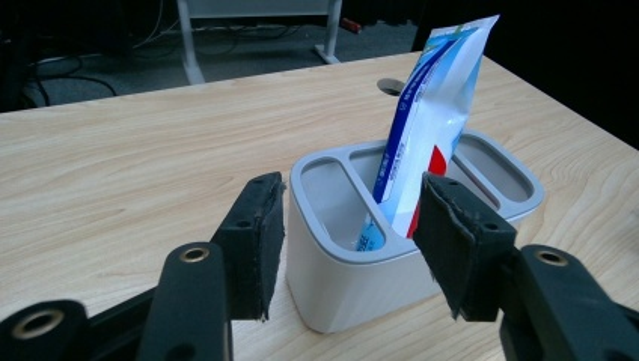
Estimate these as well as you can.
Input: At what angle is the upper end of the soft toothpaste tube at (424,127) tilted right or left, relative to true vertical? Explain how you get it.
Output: Ends: upper (472,9); lower (383,227)
Axis, lower to upper (right, down, forward): [0.33, -0.92, -0.21]
Up: [0.13, -0.67, -0.73]
Result: 2 degrees left
